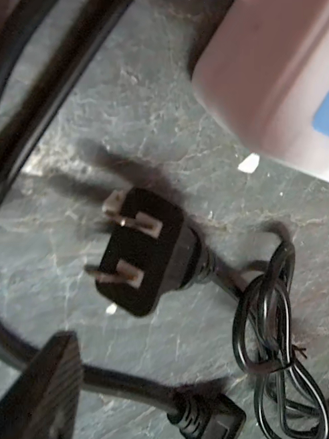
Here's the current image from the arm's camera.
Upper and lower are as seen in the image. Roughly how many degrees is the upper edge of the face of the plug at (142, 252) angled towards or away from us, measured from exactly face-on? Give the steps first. Normal (right, down, forward): (-0.42, -0.10, -0.90)
Result: away by 3 deg
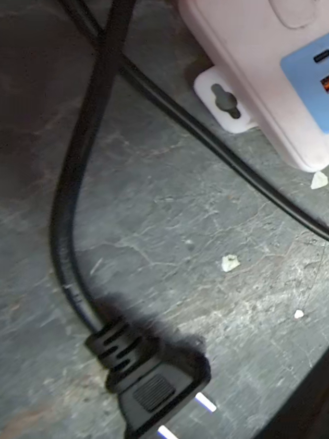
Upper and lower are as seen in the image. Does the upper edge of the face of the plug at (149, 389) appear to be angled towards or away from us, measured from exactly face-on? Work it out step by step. Normal (right, down, forward): (0.03, 0.14, -0.99)
Result: towards
